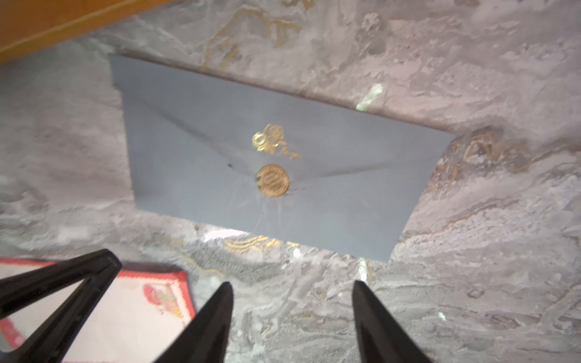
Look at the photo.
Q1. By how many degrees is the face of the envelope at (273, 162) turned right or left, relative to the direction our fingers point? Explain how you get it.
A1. Normal (right, down, forward): [-0.06, 0.42, -0.90]
Fingers: [0.01, -0.46, 0.89]
Result: left by 3 deg

